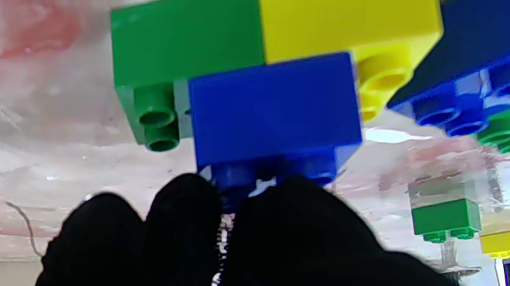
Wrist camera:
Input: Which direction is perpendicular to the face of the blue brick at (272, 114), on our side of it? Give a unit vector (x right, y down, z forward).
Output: x=0.10, y=-0.28, z=-0.96
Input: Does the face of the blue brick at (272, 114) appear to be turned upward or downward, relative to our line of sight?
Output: up
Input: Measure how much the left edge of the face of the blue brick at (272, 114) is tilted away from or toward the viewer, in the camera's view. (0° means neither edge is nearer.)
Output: toward by 8°
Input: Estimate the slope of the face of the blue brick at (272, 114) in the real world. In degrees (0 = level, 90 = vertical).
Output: 83°
